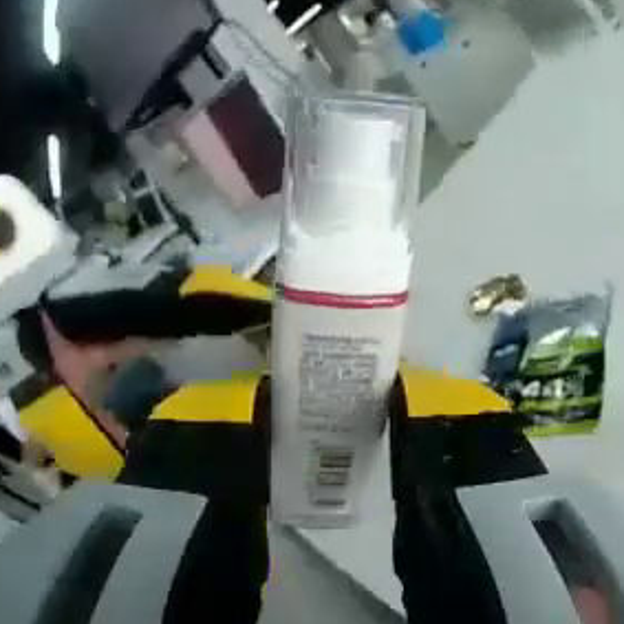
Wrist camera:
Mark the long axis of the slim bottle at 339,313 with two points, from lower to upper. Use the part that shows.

317,527 and 357,94

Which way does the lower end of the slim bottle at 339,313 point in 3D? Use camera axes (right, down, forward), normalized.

(-0.06, 0.90, 0.43)

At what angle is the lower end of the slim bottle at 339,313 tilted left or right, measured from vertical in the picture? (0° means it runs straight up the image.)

left by 5°

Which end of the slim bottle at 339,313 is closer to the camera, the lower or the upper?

the upper end

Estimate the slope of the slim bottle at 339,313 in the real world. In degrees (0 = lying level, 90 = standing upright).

51°

